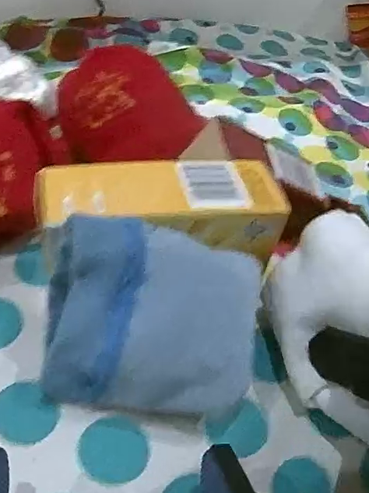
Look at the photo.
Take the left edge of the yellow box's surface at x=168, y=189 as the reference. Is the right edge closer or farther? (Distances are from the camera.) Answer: farther
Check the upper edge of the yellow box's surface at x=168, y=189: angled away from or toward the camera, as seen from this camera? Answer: away
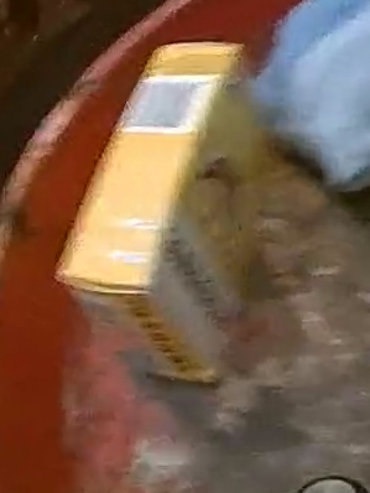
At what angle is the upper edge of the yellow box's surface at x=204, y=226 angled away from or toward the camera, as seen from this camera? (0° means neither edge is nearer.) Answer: toward by 4 degrees
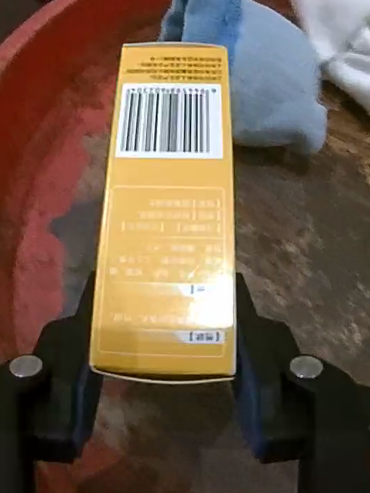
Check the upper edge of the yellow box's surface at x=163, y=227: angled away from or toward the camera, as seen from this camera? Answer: away
